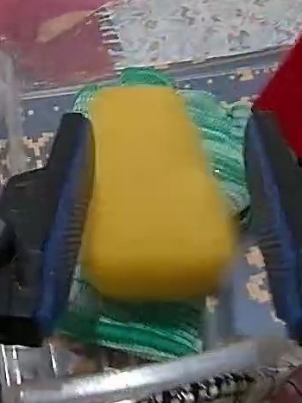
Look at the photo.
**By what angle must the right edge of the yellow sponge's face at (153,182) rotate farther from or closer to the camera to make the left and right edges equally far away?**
turn it 2 deg farther from the camera

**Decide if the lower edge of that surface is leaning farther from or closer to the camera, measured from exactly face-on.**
closer to the camera

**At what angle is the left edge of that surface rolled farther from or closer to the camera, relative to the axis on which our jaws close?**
1 deg farther from the camera

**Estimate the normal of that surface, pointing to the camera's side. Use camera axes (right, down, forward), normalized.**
(-0.02, -0.60, -0.80)

